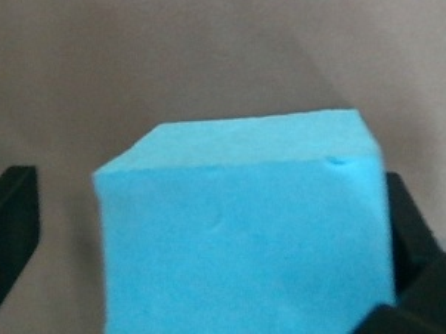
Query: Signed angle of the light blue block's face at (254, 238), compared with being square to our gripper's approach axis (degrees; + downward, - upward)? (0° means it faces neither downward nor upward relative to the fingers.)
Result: -9
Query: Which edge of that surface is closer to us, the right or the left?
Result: Right
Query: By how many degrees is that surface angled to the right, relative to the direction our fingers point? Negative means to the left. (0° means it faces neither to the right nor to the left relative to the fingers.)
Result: -9
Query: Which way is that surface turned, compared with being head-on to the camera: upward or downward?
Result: Down
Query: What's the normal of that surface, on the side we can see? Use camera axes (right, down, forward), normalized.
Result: (-0.19, 0.24, -0.95)
